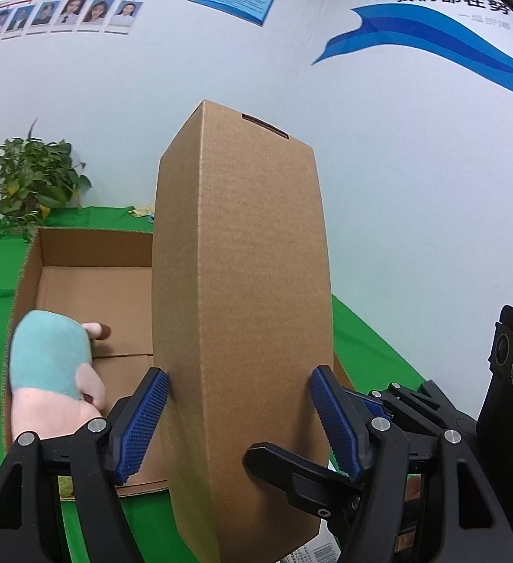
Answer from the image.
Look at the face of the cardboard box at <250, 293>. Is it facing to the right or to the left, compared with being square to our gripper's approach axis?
right
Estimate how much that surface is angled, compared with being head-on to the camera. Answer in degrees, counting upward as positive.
7
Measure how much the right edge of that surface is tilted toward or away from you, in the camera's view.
31° away
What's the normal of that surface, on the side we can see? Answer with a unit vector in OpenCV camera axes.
(0.53, -0.15, -0.84)
